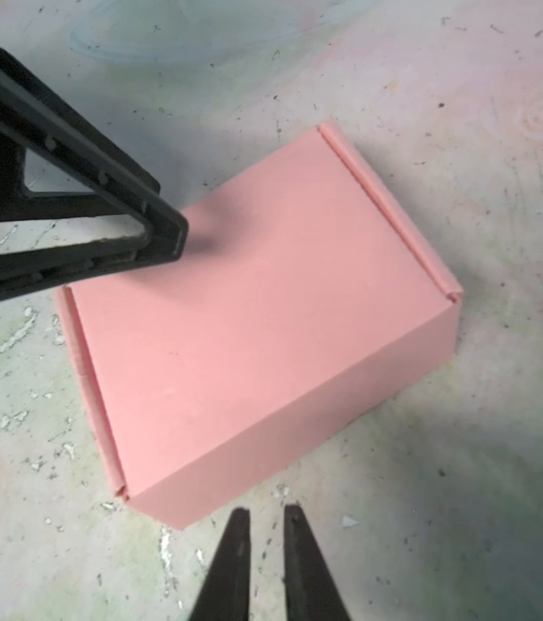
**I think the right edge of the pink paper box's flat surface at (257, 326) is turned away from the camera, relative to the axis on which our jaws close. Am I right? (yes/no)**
no

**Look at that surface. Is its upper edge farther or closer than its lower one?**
farther

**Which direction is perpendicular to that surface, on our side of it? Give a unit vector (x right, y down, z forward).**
(-0.17, -0.37, -0.91)

